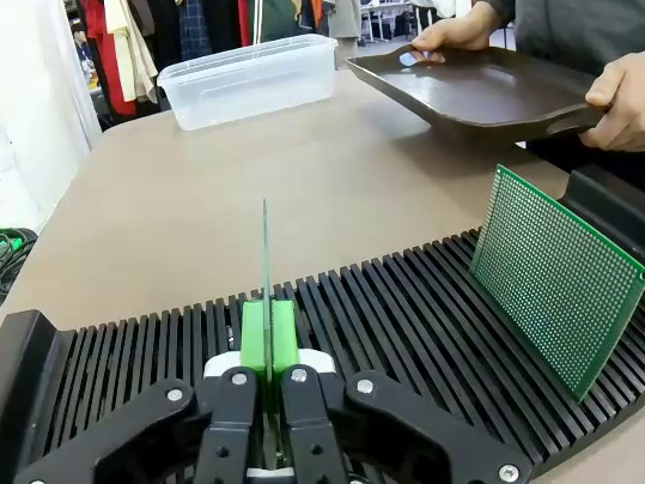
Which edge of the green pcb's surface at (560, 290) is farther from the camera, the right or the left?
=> Left
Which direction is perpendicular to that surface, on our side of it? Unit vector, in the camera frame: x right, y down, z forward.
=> [-0.96, 0.05, -0.29]
